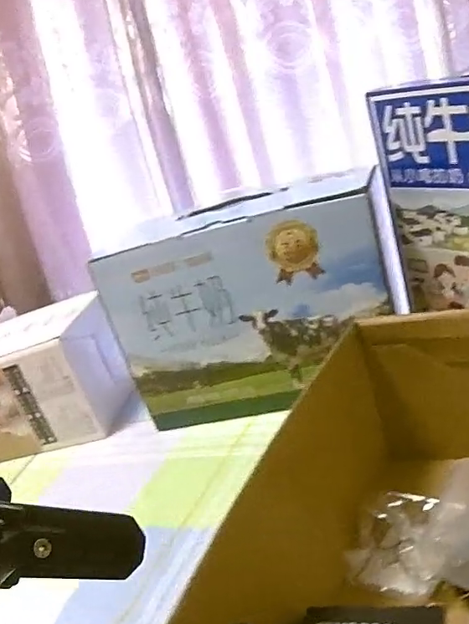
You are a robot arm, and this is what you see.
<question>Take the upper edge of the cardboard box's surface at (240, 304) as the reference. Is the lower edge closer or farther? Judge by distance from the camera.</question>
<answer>farther</answer>
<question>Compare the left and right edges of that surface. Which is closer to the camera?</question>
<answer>the right edge</answer>
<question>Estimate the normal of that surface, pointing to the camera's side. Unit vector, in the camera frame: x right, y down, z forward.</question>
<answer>(-0.25, 0.41, -0.88)</answer>
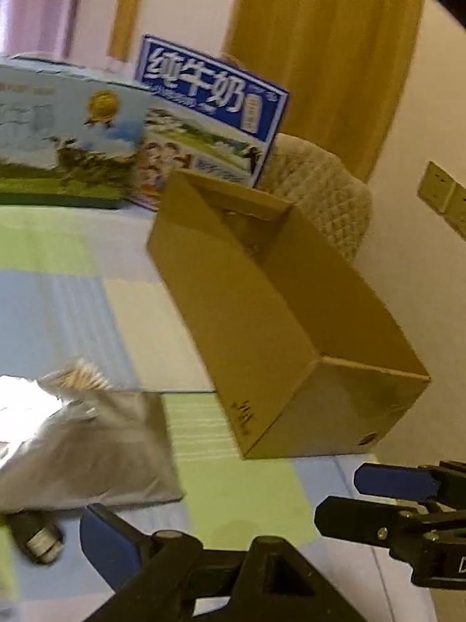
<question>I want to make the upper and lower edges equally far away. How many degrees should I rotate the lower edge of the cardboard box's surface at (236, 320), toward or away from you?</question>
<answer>turn it away from me by 7 degrees</answer>
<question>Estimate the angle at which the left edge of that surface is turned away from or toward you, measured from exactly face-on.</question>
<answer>away from me by 53 degrees</answer>
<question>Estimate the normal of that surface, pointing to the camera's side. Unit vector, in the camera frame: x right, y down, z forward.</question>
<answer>(-0.80, -0.07, -0.59)</answer>
